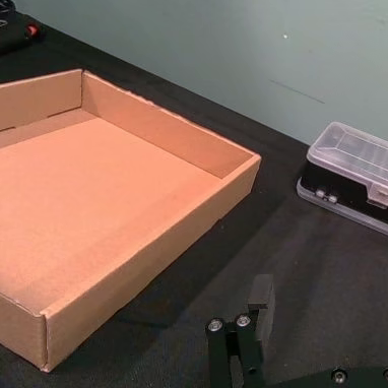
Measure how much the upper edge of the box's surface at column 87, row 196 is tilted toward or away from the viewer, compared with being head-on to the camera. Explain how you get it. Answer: Normal (right, down, forward): (0.14, -0.78, -0.60)
Result: away by 52 degrees
